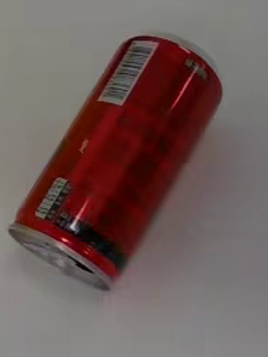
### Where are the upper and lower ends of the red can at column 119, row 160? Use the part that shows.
column 190, row 44 and column 55, row 265

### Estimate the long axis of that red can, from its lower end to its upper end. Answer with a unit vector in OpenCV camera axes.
[0.47, -0.80, 0.36]

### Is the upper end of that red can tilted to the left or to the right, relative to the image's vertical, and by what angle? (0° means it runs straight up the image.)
31° right

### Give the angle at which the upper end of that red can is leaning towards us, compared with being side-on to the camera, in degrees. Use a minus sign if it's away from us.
-23

